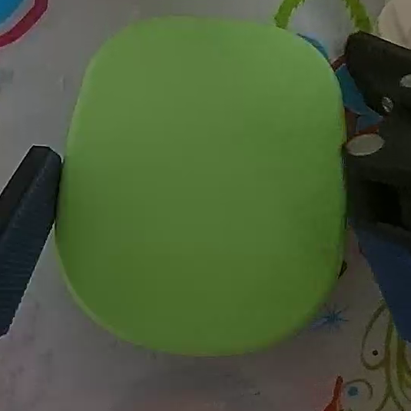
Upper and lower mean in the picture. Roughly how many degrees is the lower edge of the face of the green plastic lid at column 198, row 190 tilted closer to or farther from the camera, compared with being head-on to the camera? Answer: closer to the camera by 11°
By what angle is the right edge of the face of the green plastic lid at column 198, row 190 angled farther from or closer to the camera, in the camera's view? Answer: closer to the camera by 2°
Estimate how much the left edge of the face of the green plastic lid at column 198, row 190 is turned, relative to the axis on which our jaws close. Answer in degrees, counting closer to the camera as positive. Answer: -2
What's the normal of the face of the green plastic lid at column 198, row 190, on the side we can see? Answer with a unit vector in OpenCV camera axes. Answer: x=-0.01, y=-0.16, z=-0.99
